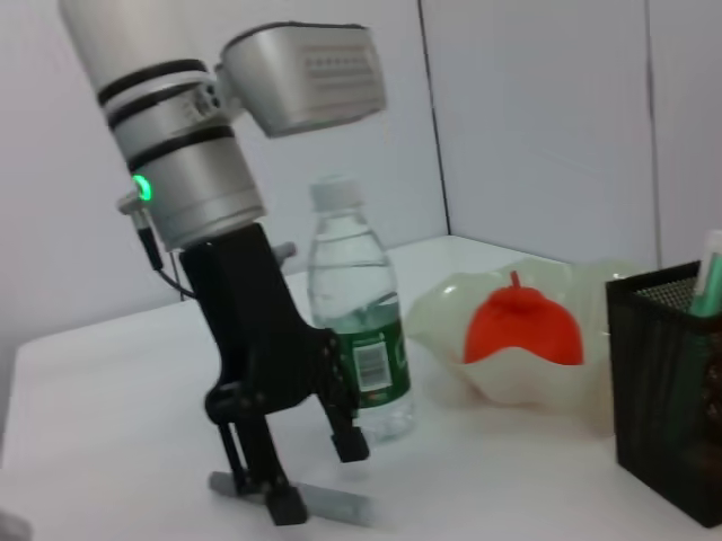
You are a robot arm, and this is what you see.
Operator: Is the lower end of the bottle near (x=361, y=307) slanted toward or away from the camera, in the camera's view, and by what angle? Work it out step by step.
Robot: Ends: lower (x=398, y=436); upper (x=324, y=182)
Axis, upper to lower (right, down, forward): x=0.28, y=0.95, z=0.12
Result: Away from the camera by 10 degrees.
